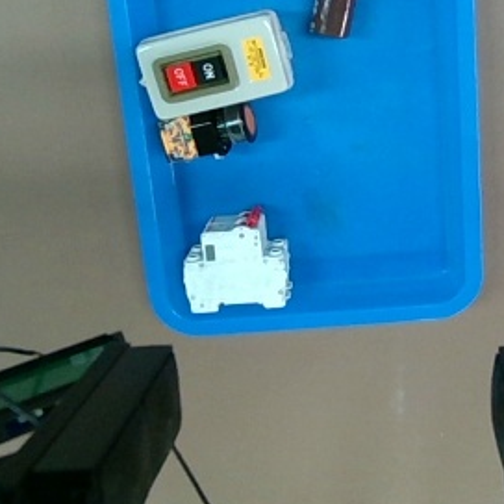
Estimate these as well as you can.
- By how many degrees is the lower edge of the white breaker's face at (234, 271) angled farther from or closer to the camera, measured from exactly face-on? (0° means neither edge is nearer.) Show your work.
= Normal (right, down, forward): (-0.07, 0.35, -0.93)
Result: farther from the camera by 22°
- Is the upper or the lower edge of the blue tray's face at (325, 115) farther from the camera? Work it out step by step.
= Normal (right, down, forward): (-0.13, 0.40, -0.91)
Result: the lower edge
